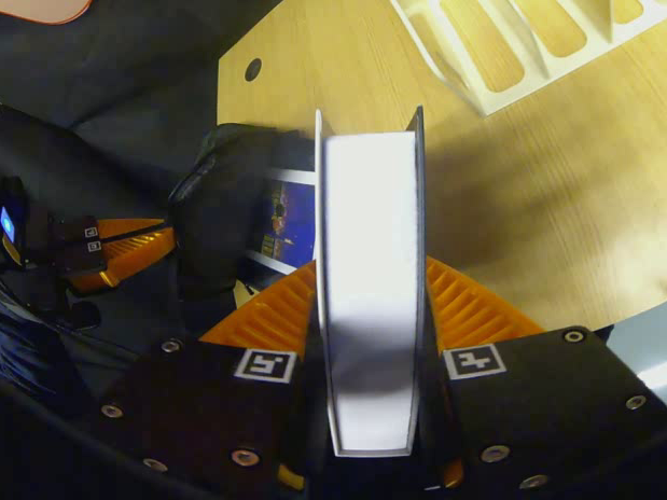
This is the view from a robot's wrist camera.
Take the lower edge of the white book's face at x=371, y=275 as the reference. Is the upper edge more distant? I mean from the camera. No
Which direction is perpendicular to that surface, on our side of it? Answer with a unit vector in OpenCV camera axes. [-0.17, 0.09, -0.98]
